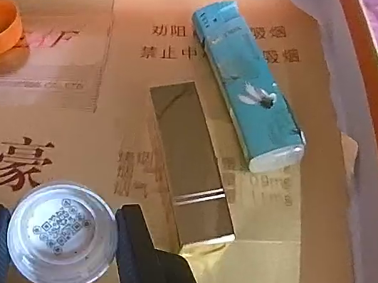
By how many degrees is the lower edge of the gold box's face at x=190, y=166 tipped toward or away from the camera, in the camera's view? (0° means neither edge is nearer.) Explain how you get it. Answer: Normal (right, down, forward): (0.08, -0.46, -0.88)
Result: toward by 24°
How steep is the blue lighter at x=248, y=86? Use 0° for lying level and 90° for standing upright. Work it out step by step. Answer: Ends: lower x=282, y=172; upper x=209, y=3
Axis, upper to lower (right, down, forward): (0.25, 0.83, -0.50)
Up: (0.07, -0.50, -0.86)
Result: 2°
